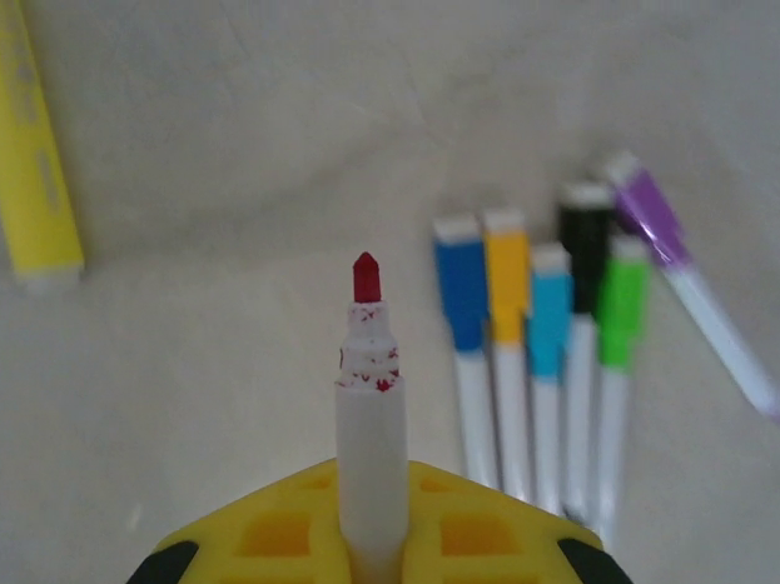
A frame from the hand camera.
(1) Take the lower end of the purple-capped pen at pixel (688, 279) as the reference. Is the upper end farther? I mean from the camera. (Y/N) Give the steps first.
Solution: Ends: upper (611, 154); lower (777, 422)
Axis, lower to upper (right, down, forward): [-0.64, -0.70, -0.33]
Result: N
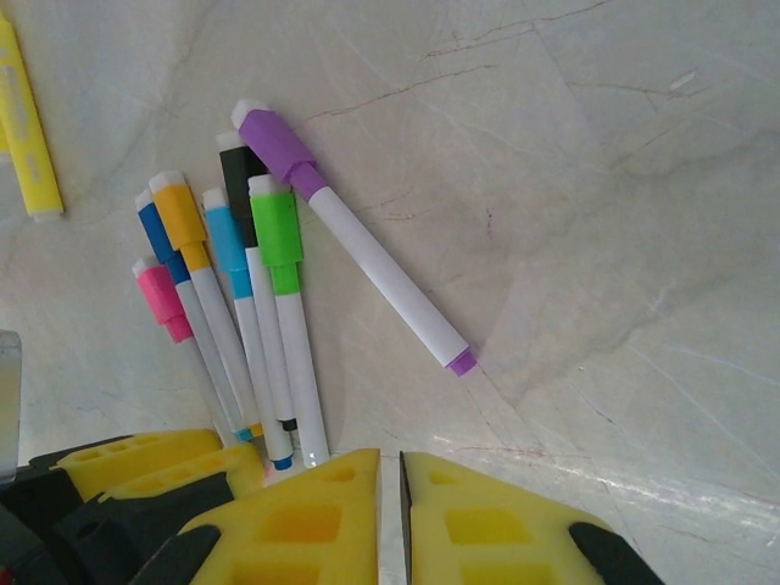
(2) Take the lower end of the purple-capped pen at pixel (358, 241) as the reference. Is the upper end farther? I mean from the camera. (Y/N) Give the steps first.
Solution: Ends: upper (240, 101); lower (467, 372)
Axis, lower to upper (right, down, forward): [-0.63, -0.76, 0.13]
Result: Y
